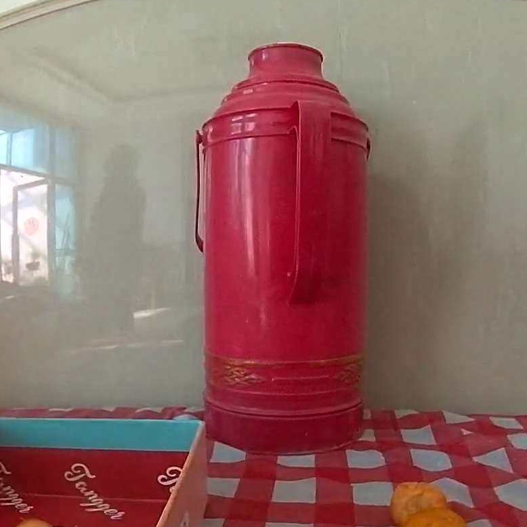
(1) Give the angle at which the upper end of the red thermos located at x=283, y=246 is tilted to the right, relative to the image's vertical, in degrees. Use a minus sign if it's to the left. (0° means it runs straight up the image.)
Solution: 0
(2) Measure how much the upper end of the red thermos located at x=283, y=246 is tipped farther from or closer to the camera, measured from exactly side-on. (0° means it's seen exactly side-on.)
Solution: Closer by 2 degrees.
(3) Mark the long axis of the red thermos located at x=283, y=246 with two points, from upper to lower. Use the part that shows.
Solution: x=282, y=43 and x=284, y=453
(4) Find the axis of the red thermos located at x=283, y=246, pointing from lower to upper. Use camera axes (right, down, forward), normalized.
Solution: (-0.02, -1.00, -0.07)
